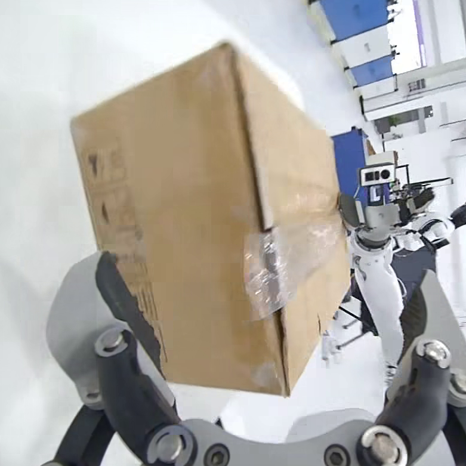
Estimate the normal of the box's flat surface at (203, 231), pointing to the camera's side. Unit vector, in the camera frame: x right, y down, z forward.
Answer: x=-0.51, y=0.08, z=-0.86
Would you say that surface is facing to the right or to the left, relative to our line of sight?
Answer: Left
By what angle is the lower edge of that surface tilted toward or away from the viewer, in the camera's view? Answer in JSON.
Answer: {"direction": "away", "degrees": 6}
